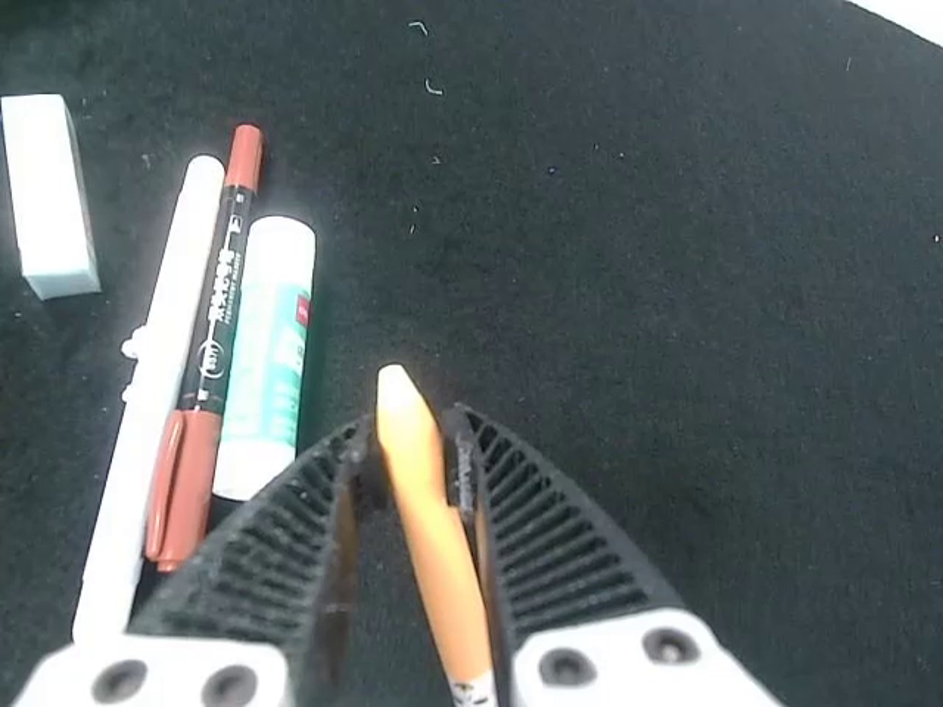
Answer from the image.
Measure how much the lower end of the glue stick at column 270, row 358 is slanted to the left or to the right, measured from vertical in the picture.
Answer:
9° left.
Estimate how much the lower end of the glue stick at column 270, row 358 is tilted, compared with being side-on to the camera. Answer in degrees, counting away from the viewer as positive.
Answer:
-24
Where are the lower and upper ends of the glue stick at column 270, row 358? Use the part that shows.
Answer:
column 247, row 502 and column 291, row 218
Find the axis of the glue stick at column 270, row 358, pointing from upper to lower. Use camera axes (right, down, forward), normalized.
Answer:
x=-0.01, y=0.91, z=-0.42
